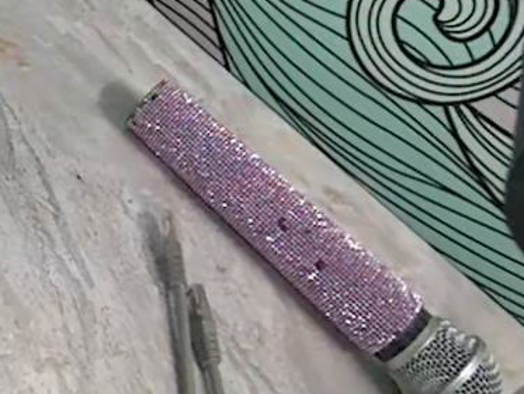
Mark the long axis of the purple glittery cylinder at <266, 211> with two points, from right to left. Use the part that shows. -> <402, 336> and <144, 99>
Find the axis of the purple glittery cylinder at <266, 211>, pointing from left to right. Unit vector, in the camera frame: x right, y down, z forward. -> [0.74, 0.68, 0.02]
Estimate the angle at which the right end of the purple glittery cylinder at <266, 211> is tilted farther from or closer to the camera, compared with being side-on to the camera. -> 2 degrees farther.
